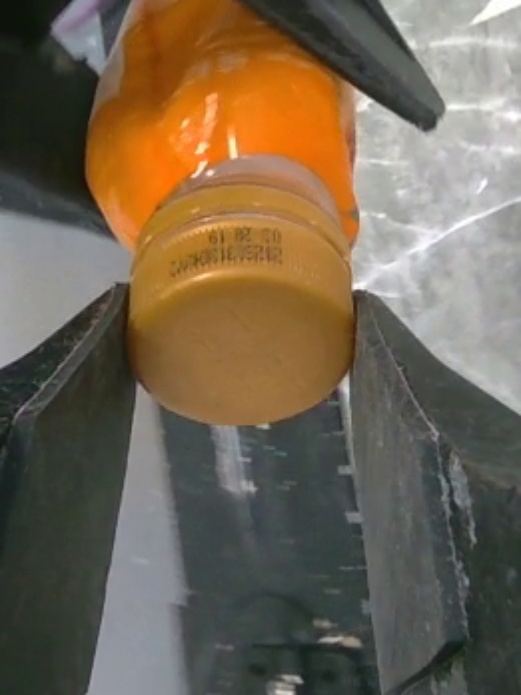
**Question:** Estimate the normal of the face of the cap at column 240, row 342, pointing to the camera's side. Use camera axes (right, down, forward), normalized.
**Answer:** (0.04, 0.65, -0.75)

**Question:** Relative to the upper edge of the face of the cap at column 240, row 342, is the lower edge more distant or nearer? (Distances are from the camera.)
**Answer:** More distant.

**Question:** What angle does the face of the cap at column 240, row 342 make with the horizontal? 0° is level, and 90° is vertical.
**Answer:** 54 degrees.

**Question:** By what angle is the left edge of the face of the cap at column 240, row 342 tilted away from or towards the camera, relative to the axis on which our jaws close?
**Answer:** 3 degrees towards.

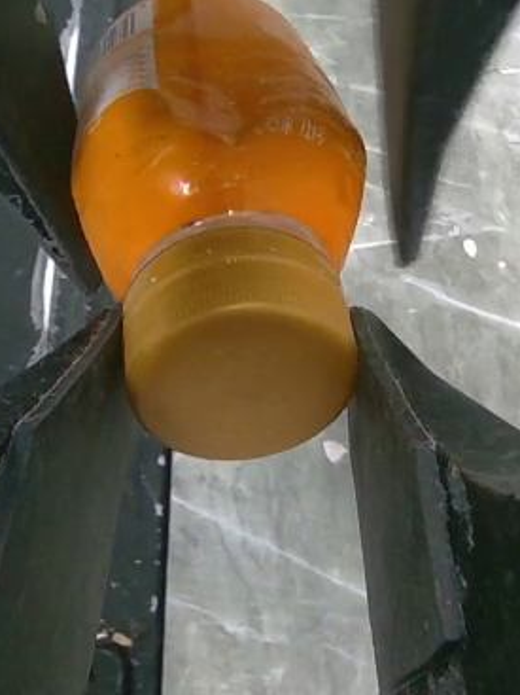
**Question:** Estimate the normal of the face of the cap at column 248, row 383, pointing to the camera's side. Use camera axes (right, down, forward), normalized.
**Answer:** (0.12, 0.69, -0.71)

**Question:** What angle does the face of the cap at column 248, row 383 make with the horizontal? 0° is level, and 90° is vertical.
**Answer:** 55 degrees.

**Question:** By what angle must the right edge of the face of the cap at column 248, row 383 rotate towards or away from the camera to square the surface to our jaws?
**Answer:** Turn it 8 degrees towards the camera.

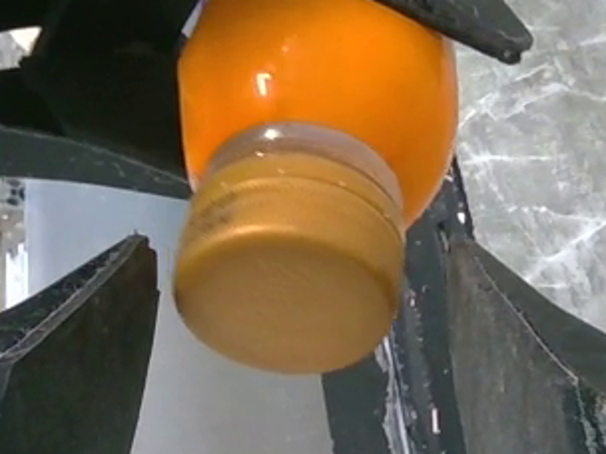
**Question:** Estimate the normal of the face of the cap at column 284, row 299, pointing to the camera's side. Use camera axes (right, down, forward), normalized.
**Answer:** (-0.08, 0.60, -0.79)

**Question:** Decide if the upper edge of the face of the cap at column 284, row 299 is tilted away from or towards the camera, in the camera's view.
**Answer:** Towards.

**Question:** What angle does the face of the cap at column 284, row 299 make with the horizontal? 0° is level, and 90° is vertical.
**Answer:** 59 degrees.

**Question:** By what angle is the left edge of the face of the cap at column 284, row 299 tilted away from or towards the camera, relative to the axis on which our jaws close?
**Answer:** 3 degrees away.

